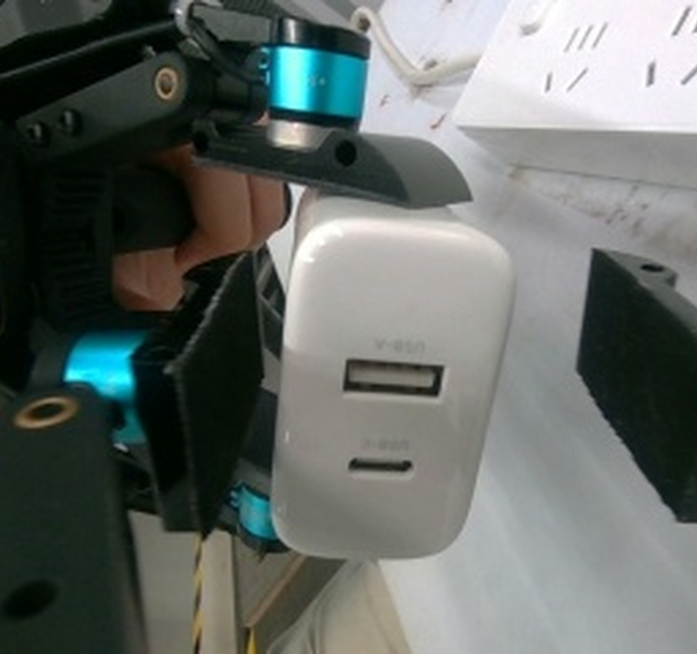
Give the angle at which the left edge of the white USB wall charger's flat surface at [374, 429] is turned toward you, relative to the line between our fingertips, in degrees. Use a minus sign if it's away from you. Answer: 2
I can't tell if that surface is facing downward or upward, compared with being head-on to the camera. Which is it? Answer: Downward
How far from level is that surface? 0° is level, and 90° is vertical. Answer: 73°
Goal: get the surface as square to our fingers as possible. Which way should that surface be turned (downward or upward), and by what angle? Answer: Turn it upward by 1°
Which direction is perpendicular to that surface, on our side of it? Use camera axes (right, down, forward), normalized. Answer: (-0.01, 0.32, -0.95)
